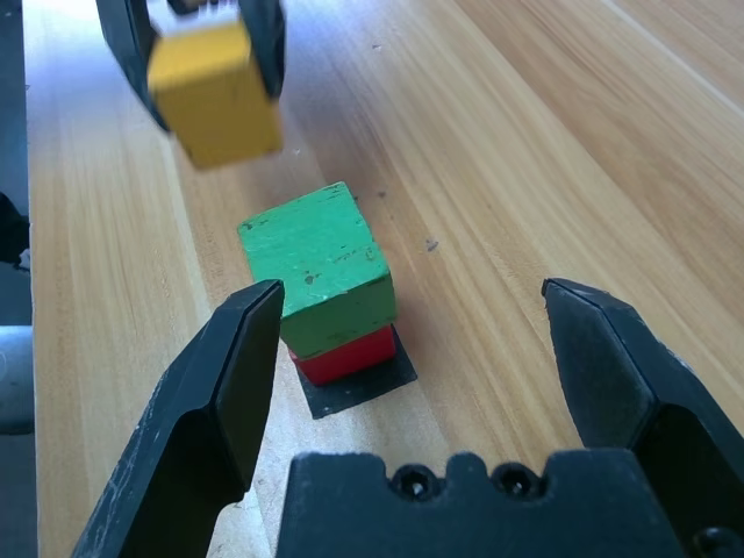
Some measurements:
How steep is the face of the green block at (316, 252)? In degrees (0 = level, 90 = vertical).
3°

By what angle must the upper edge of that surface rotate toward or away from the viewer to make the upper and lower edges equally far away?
turn it 32° toward the viewer

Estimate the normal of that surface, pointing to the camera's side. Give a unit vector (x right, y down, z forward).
x=-0.06, y=-0.48, z=-0.87

